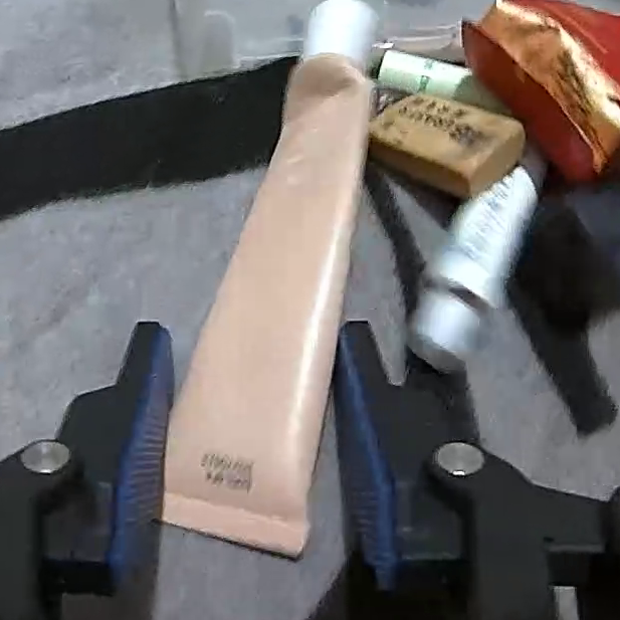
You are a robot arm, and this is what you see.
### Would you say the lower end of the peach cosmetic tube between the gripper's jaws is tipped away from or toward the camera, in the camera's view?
Toward.

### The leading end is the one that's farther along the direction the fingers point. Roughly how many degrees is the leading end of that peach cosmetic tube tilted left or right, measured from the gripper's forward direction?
Right by 16°.

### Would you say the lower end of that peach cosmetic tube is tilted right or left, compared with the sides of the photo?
Left.

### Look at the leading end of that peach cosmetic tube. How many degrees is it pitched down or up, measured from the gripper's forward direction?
Up by 35°.

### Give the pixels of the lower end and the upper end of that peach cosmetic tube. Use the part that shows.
(221, 543) and (338, 53)

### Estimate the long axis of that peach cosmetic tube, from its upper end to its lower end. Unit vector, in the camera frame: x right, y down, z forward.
(-0.18, 0.86, -0.48)

